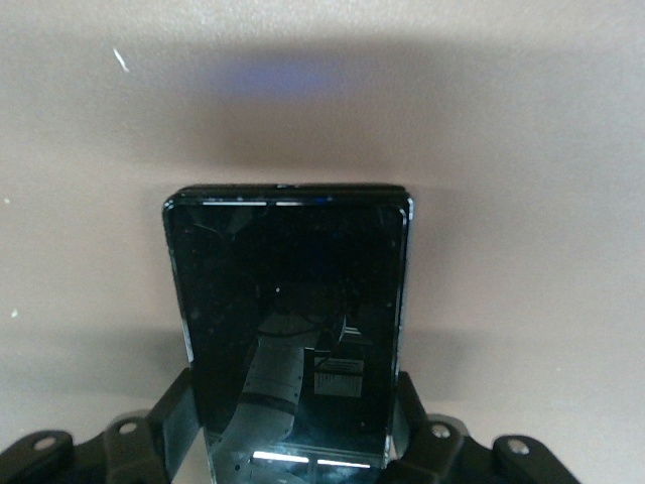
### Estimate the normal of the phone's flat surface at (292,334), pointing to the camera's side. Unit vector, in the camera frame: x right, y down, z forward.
[-0.07, 0.36, -0.93]

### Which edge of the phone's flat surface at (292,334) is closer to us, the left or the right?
the right edge

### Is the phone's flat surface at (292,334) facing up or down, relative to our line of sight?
down

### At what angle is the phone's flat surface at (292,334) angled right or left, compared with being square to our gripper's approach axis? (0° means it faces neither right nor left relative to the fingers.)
5° left

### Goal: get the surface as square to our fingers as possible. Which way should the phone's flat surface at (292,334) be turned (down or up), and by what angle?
turn it 15° up

